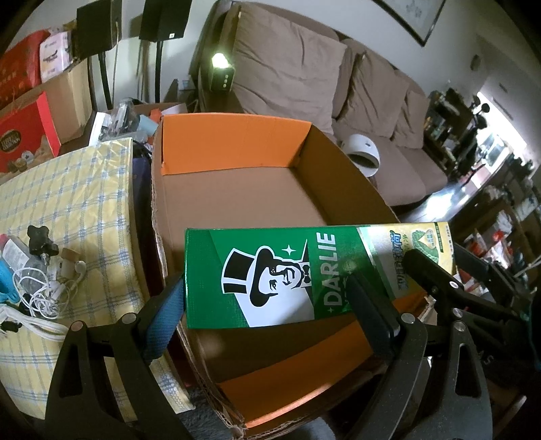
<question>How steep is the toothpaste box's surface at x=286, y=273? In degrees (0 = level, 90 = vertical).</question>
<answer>18°</answer>
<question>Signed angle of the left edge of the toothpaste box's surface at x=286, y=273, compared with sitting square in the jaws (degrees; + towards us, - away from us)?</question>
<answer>10</answer>
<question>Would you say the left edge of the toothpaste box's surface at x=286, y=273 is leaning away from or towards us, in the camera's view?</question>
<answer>towards</answer>
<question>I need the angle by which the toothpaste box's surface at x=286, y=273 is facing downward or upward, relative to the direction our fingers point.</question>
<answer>up by 37°</answer>
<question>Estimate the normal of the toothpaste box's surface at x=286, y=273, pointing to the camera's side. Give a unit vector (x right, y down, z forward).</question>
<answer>[0.19, -0.35, -0.92]</answer>
